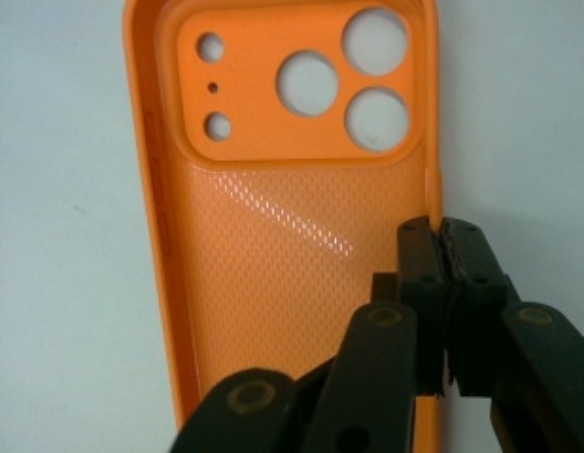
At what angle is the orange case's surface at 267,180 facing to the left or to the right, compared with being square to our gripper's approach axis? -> 4 degrees left.
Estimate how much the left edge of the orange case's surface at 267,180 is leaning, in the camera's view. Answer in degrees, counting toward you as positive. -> -22
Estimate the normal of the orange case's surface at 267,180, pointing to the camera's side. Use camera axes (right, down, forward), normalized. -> (-0.32, 0.13, -0.94)
